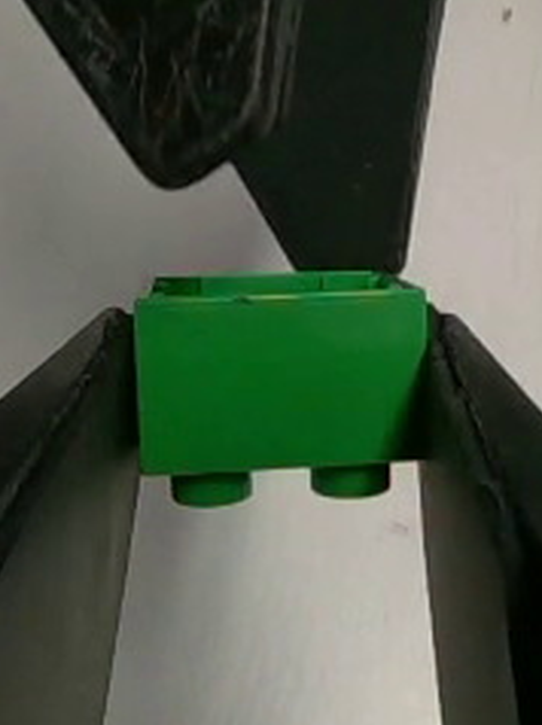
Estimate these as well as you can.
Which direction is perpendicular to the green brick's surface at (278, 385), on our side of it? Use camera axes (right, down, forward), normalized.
x=0.09, y=0.13, z=-0.99
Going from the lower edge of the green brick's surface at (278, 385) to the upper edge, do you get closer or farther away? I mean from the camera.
Closer
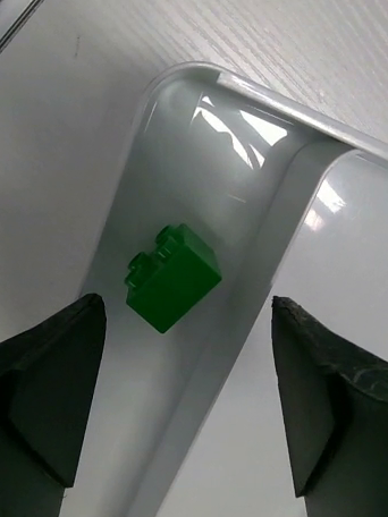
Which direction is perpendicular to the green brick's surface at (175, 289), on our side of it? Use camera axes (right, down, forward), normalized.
x=0.07, y=0.33, z=-0.94
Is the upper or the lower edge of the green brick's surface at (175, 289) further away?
The lower edge
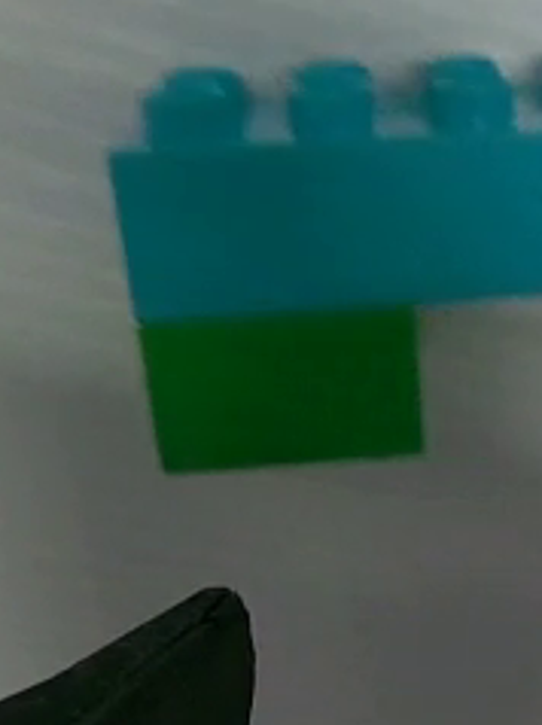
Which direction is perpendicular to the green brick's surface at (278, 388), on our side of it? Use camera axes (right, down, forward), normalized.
x=-0.05, y=0.37, z=-0.93
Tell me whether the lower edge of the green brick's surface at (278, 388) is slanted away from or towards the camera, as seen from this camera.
Away from the camera
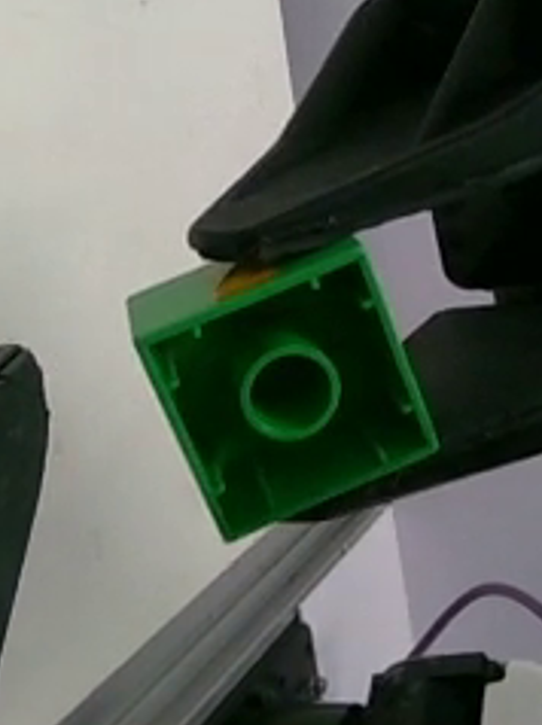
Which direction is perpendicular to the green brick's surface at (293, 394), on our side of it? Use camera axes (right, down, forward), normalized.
x=0.09, y=0.32, z=-0.94
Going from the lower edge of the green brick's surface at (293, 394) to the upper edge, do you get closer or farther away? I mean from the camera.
Closer
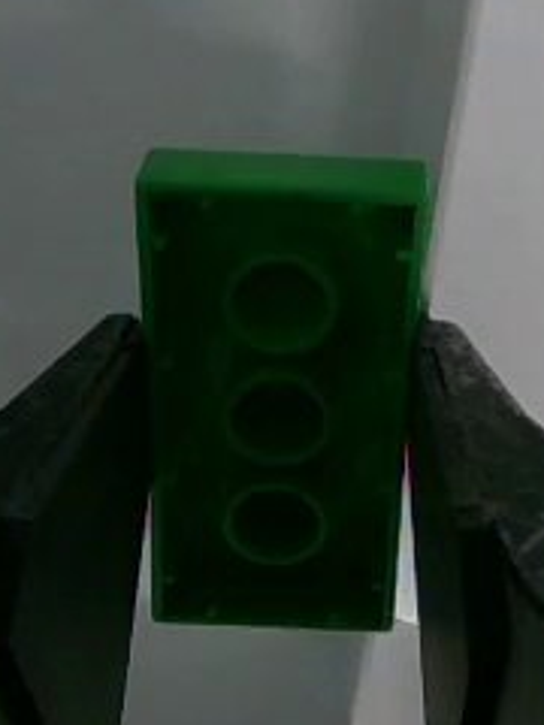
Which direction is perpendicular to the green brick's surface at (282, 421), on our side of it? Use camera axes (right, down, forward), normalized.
x=-0.09, y=0.51, z=-0.86
